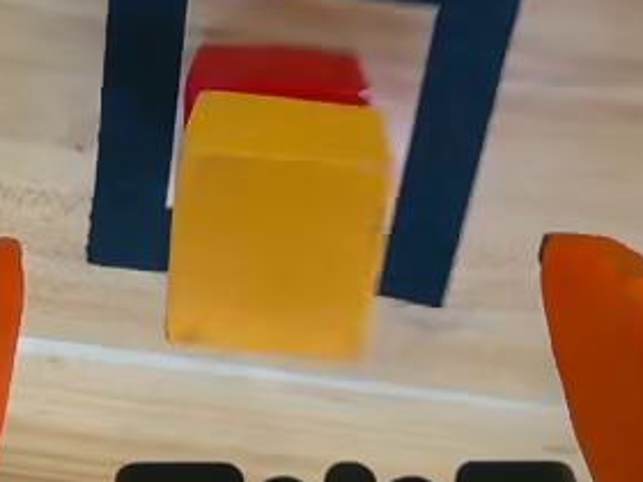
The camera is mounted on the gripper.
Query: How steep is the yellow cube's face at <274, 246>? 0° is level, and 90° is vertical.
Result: 1°
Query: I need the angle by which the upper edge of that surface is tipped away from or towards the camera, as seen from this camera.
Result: 25° towards the camera
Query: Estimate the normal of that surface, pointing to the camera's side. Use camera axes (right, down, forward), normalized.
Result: [0.03, 0.41, -0.91]
